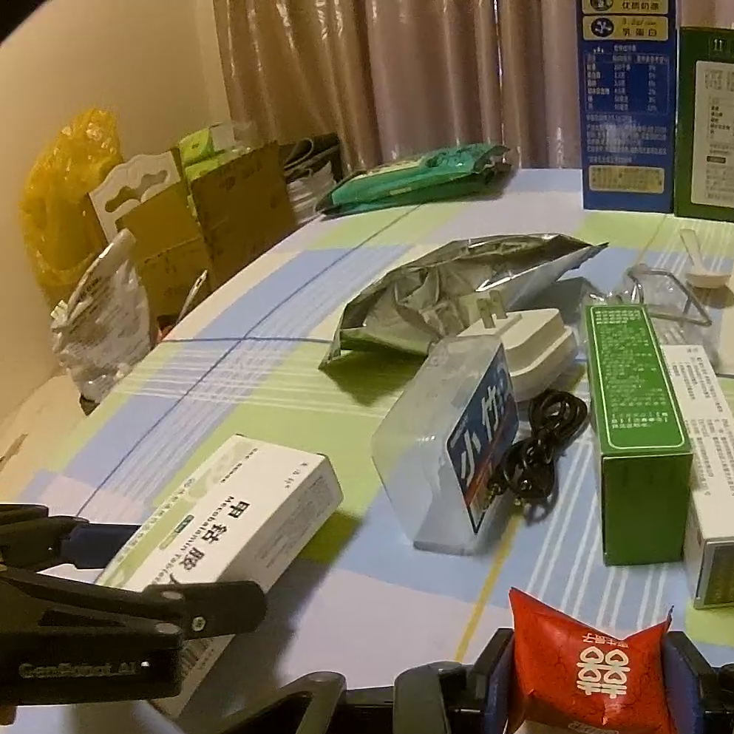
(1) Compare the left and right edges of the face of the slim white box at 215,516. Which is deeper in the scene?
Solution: The left edge
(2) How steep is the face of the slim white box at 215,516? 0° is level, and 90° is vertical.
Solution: 3 deg
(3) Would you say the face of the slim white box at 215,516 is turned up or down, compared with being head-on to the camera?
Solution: Up
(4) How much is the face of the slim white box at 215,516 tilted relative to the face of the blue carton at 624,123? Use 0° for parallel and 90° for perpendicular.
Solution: 87 deg
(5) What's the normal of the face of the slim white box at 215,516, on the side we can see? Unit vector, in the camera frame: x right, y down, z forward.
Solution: x=-0.26, y=-0.86, z=-0.45
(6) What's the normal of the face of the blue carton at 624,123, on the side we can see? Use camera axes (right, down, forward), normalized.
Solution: x=-0.45, y=0.56, z=-0.70
